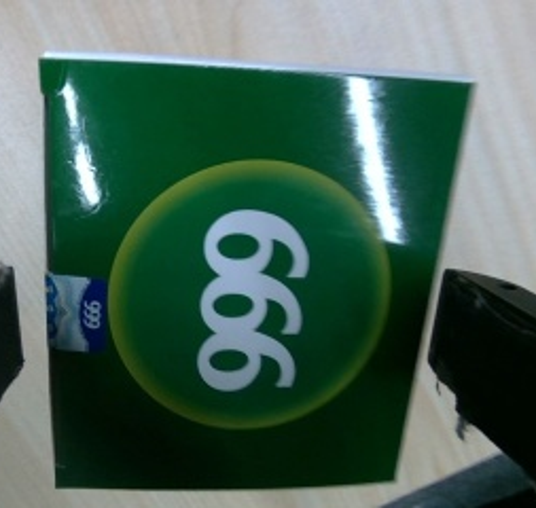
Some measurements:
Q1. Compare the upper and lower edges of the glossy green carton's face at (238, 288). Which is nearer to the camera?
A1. the upper edge

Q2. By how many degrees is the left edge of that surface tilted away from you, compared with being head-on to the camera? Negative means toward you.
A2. -11

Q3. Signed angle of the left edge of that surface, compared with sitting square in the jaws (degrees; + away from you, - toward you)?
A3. -4

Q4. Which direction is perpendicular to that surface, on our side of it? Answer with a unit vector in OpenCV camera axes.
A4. x=0.25, y=0.26, z=-0.93

